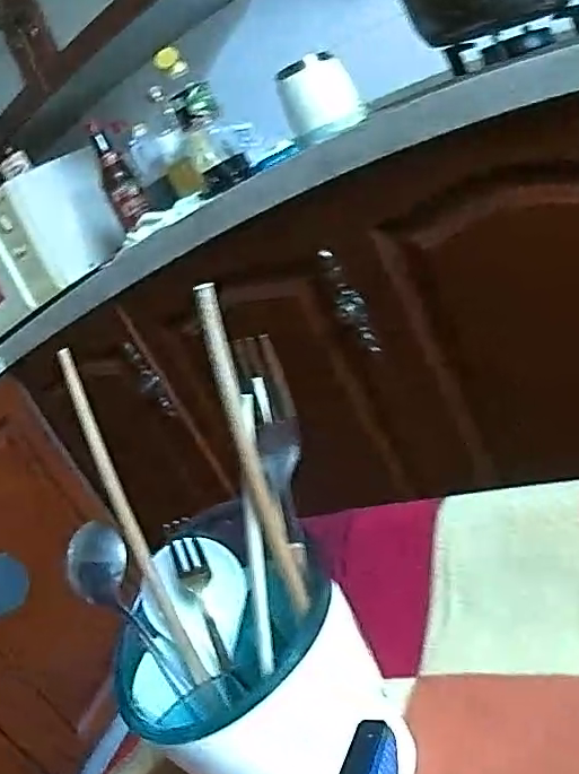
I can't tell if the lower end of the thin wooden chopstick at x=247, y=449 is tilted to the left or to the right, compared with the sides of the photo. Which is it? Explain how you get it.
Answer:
Ends: lower x=302, y=614; upper x=199, y=284
Result: to the right
